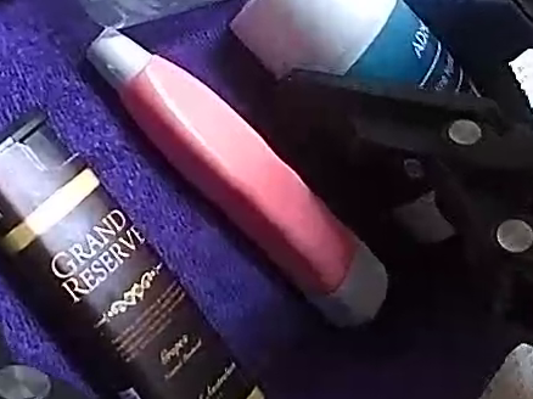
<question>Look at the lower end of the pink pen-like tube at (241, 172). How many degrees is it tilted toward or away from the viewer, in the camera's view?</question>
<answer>12 degrees away.</answer>
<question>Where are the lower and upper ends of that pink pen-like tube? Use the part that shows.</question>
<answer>(373, 317) and (99, 34)</answer>
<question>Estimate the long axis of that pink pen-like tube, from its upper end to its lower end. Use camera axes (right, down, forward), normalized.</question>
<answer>x=0.69, y=0.68, z=0.24</answer>
